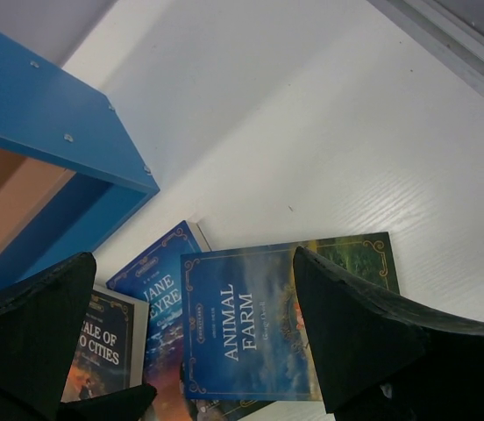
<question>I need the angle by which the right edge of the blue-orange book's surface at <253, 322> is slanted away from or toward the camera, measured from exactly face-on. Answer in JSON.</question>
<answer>{"direction": "toward", "degrees": 13}</answer>
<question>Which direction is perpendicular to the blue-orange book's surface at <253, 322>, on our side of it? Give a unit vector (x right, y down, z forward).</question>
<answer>x=-0.26, y=-0.24, z=-0.93</answer>
